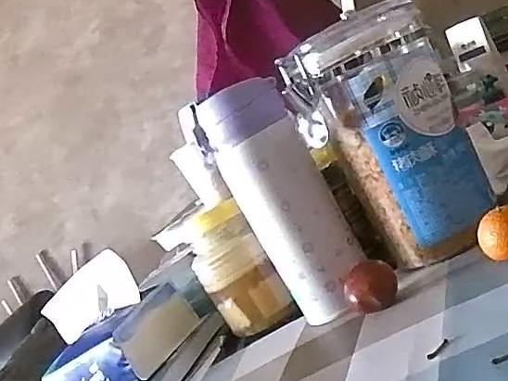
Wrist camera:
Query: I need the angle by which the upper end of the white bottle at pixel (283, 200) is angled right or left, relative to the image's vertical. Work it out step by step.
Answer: Ends: upper (230, 86); lower (340, 314)
Result: Left by 26 degrees
